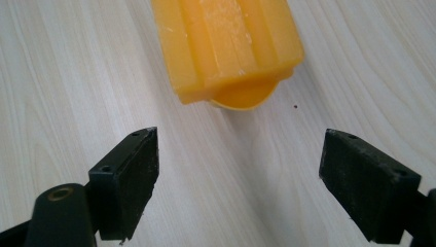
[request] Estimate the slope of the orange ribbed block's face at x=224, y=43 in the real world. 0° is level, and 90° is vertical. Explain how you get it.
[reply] Normal (right, down, forward): [-0.04, -0.13, -0.99]
Up: [-0.06, -0.17, -0.98]
Result: 3 degrees
